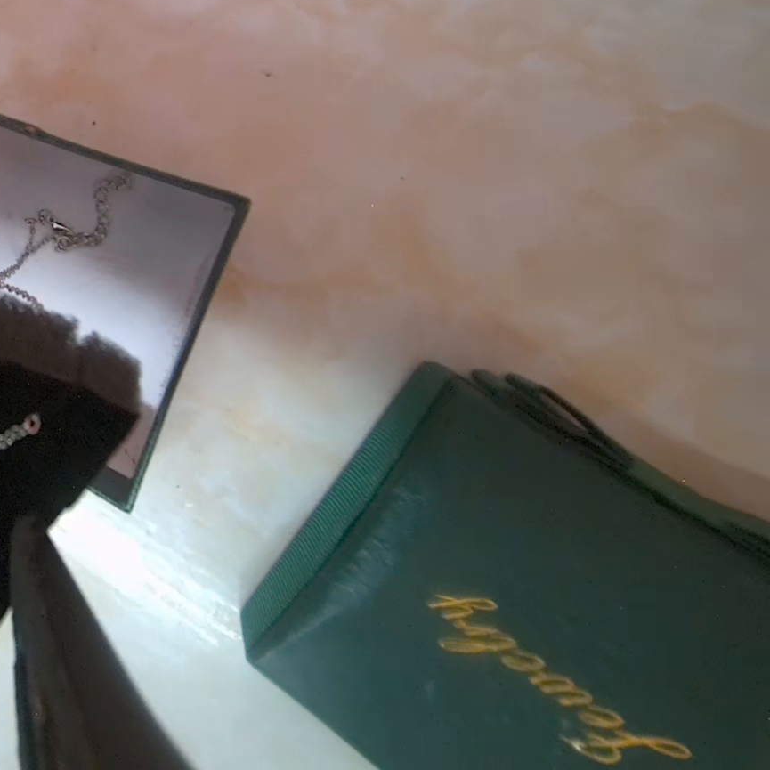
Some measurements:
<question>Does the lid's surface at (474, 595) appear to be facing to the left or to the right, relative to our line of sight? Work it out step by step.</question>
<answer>Normal (right, down, forward): x=0.18, y=0.16, z=-0.97
Result: Right.</answer>
